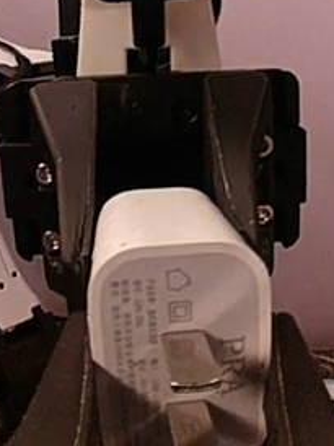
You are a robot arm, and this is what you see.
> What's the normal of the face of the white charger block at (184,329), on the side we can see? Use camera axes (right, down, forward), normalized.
[0.06, 0.18, -0.98]
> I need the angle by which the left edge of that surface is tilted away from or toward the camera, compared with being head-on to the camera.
6 degrees toward
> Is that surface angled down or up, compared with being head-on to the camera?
Down
